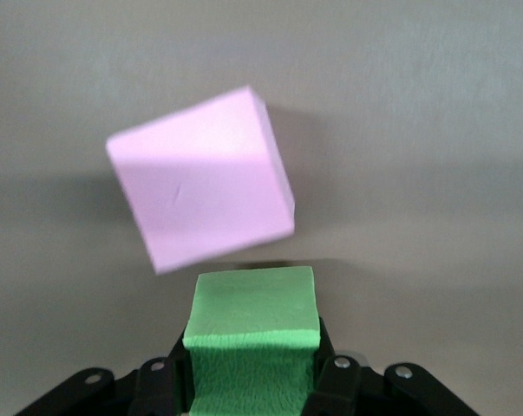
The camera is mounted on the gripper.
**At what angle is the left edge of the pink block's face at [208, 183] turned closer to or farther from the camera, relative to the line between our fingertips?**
5° farther from the camera

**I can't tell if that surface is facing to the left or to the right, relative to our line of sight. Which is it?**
to the left

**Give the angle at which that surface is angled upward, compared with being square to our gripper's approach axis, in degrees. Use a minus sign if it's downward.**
-7

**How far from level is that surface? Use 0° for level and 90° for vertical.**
1°

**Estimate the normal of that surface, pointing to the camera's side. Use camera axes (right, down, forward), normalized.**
[-0.12, 0.23, -0.97]

